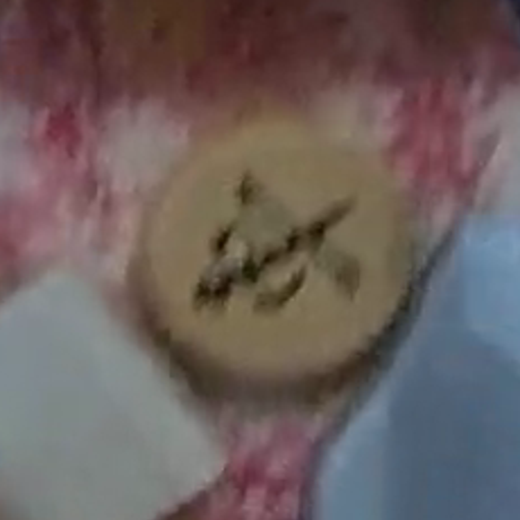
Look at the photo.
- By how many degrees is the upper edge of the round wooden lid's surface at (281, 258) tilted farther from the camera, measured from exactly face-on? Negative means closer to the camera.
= -1
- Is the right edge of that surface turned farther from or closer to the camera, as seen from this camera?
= Farther.
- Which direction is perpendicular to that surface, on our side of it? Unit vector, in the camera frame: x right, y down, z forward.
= [0.13, 0.02, -0.99]
